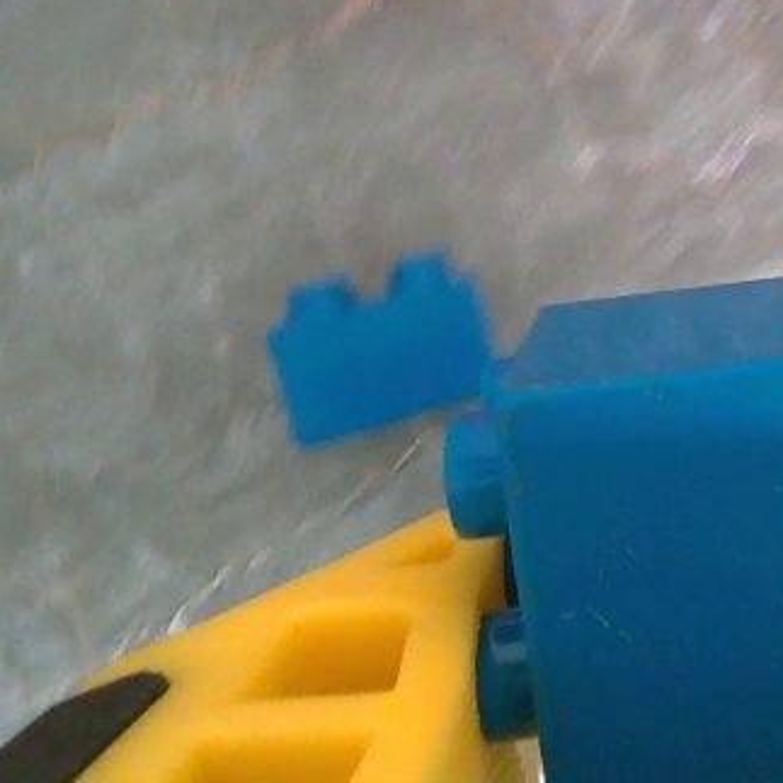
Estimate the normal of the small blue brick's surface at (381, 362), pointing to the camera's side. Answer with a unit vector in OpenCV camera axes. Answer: [-0.11, -0.06, -0.99]
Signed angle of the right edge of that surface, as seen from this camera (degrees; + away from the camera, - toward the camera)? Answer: -7
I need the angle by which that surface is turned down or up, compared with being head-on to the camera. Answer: 5° up
